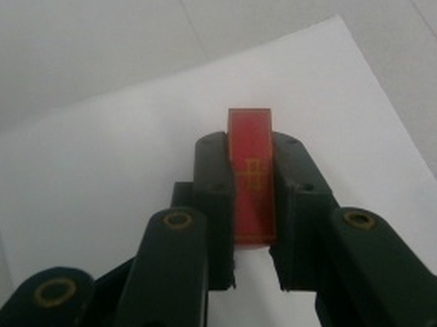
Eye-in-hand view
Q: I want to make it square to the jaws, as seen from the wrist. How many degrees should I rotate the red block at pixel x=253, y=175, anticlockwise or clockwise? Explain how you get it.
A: Ends: upper x=249, y=108; lower x=256, y=244
Axis, lower to upper (right, down, forward): x=-0.02, y=-0.96, z=0.28
Fingers: x=-0.02, y=-0.36, z=0.93
Result: turn it 1° clockwise
